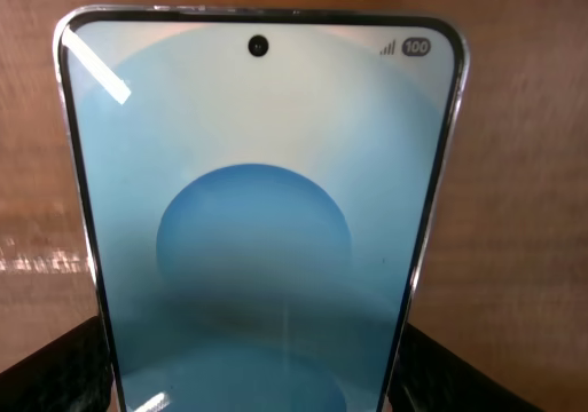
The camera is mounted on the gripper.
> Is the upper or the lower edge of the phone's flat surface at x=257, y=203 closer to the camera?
upper
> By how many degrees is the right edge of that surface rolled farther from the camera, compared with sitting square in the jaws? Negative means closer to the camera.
1
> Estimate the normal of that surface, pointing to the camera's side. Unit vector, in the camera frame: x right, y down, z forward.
[0.11, 0.36, -0.93]
